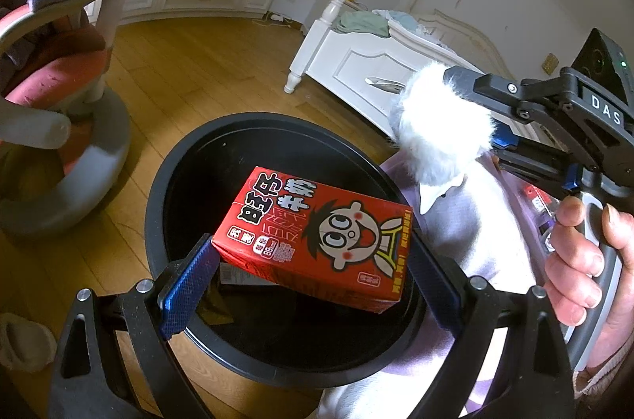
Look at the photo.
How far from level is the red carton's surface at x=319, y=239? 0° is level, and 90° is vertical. 27°.
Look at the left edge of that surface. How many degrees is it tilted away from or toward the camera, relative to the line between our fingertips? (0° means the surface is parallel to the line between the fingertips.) 0°.
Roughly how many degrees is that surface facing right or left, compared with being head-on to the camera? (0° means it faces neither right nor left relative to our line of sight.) Right by 2°.
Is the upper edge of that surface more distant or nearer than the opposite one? More distant.
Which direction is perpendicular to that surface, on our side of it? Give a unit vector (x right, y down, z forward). (0.03, -0.52, -0.86)
